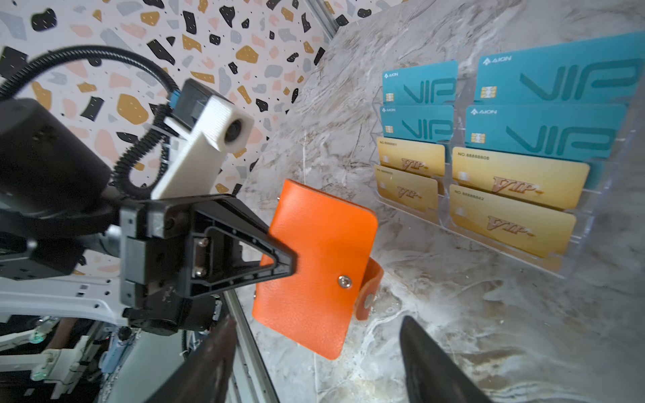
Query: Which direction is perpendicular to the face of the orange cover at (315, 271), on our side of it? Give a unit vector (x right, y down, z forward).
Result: x=-0.27, y=0.09, z=-0.96
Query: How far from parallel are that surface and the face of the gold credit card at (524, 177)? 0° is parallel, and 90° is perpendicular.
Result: 51 degrees.
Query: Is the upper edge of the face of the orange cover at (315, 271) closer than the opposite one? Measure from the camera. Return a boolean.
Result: True
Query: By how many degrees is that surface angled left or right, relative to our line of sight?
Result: 19 degrees left.
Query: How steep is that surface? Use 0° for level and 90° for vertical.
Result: 42 degrees.
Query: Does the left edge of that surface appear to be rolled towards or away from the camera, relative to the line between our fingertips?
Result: Away.
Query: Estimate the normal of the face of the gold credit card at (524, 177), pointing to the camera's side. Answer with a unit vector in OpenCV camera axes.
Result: x=-0.77, y=0.51, z=-0.38
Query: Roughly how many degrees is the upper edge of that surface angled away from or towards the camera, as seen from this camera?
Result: 29 degrees towards.
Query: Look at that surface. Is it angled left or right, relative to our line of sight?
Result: Left.
